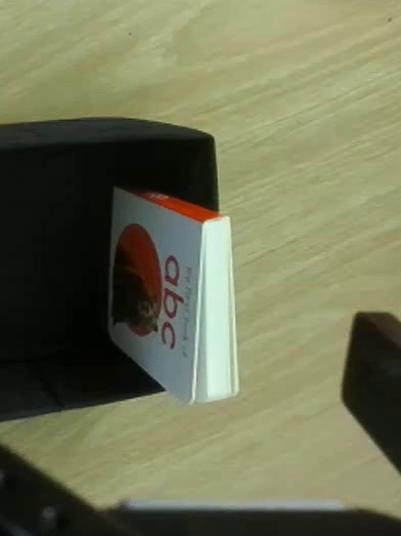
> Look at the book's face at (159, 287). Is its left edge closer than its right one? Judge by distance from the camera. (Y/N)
N
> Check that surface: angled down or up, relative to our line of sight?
Down
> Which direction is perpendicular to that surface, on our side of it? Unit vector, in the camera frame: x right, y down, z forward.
[-0.87, 0.08, -0.48]
